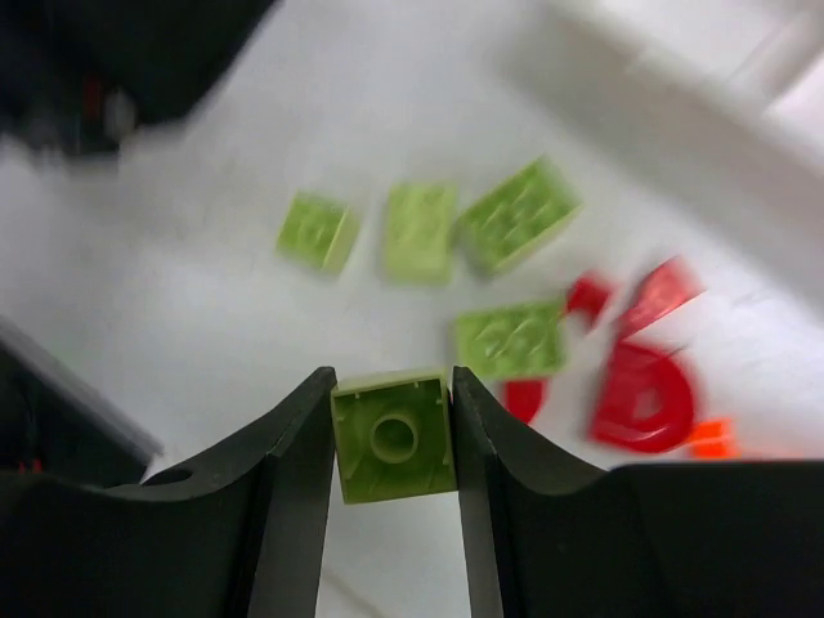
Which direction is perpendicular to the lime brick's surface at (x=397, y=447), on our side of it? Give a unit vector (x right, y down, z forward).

(0.00, -0.03, -1.00)

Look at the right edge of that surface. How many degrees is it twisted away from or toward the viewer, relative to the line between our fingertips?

1 degree away.

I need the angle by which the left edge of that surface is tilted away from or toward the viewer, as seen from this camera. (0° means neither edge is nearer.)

2 degrees away.

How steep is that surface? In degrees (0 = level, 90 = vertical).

16 degrees.

